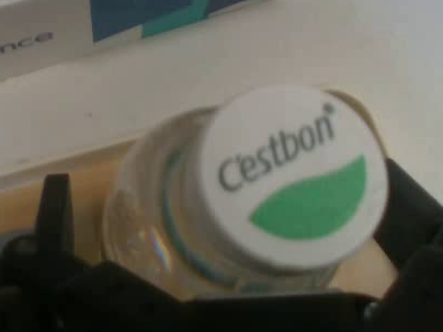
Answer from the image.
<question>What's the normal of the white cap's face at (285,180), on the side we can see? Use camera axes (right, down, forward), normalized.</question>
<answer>(0.16, -0.21, -0.97)</answer>
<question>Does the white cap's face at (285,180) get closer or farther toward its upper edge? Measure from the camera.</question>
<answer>Farther.</answer>
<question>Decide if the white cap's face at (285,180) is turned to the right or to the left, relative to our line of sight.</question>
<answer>Right.</answer>
